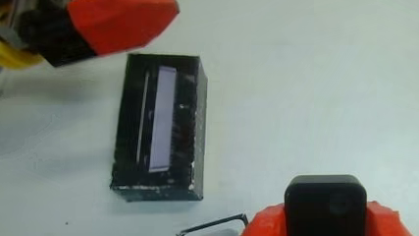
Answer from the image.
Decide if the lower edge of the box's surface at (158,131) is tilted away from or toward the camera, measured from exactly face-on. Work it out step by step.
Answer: Normal (right, down, forward): (-0.19, -0.56, -0.81)
Result: Toward
